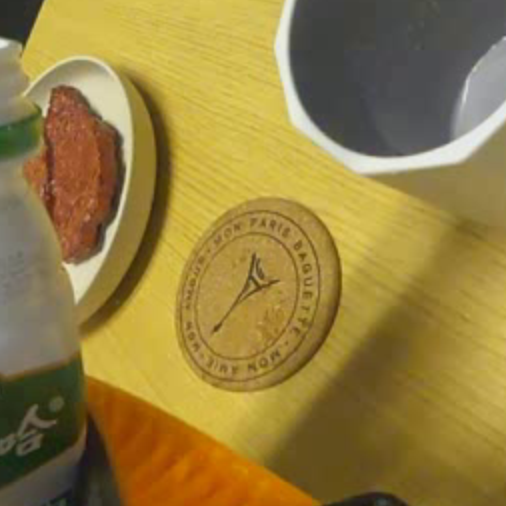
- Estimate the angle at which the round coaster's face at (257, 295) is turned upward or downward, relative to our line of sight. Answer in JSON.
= {"direction": "up", "degrees": 11}
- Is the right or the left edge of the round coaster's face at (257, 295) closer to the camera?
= The right edge.
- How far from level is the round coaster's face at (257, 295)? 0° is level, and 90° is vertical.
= 2 degrees.
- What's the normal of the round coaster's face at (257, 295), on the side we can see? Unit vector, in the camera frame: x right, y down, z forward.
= x=-0.65, y=-0.19, z=-0.74
